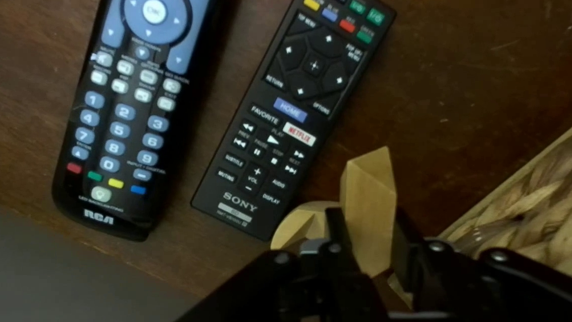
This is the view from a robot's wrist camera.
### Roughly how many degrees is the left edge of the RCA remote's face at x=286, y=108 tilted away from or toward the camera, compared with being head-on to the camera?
1° toward

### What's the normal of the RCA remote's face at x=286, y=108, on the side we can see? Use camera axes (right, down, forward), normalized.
[0.01, 0.24, -0.97]

